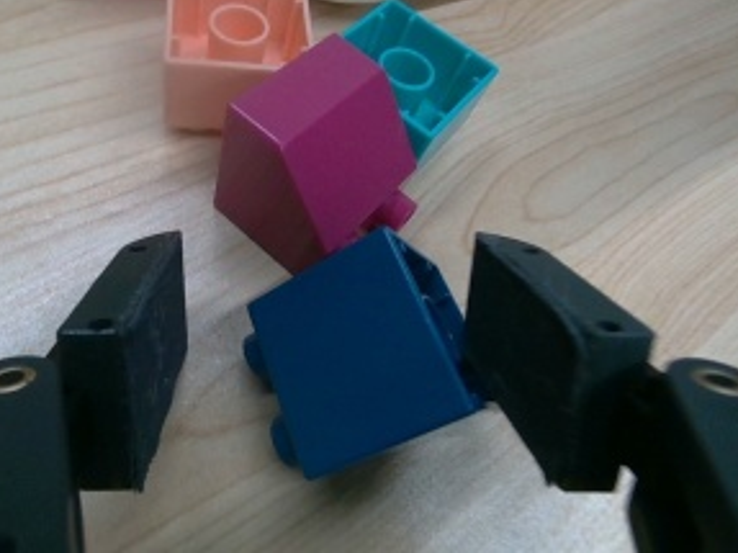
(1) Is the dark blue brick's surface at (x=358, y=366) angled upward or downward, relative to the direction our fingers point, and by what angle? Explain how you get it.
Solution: Normal (right, down, forward): [-0.31, -0.13, -0.94]
Fingers: [-0.16, -0.35, 0.92]
Result: 29° up.
